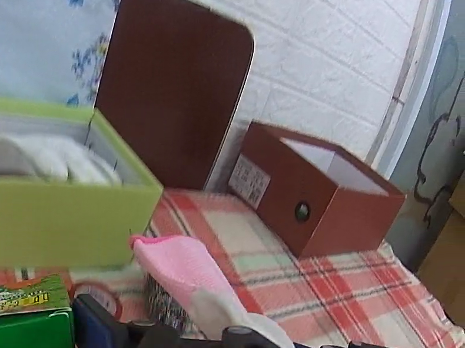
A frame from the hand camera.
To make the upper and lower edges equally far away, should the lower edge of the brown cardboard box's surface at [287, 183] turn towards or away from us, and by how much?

turn it 3 degrees away from us

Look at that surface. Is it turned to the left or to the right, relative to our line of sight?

to the left

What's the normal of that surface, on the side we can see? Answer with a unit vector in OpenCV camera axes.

x=-0.68, y=-0.06, z=-0.73

